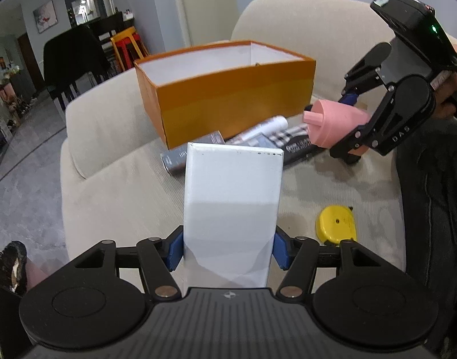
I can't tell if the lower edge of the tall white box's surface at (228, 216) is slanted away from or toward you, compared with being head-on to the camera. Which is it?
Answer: Away
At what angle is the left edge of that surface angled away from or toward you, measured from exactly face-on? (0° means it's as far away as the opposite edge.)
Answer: 2° toward
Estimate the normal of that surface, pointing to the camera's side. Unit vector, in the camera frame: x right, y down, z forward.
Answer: [0.03, 0.12, -0.99]
